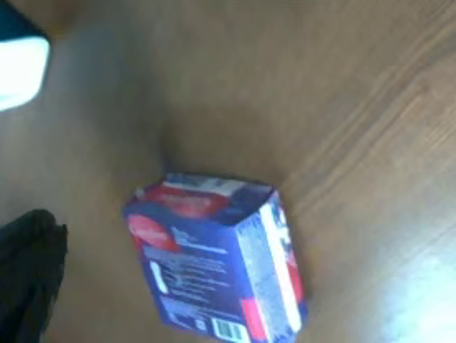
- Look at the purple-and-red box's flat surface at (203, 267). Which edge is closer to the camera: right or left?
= right
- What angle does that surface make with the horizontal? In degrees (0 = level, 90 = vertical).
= 1°
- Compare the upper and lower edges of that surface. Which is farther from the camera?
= lower
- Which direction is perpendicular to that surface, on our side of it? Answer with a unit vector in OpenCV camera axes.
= x=-0.59, y=0.49, z=-0.64
